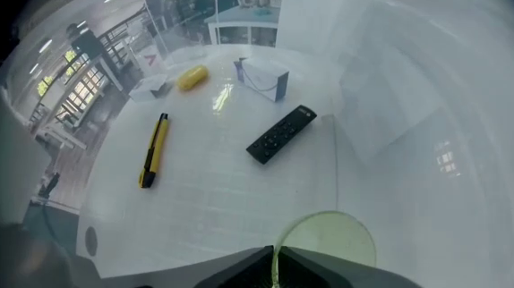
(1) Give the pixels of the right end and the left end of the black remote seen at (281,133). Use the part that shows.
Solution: (311,108) and (253,158)
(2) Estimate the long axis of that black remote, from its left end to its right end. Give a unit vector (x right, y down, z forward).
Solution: x=0.72, y=-0.62, z=0.31
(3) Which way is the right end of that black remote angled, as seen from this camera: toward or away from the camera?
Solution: Away from the camera.
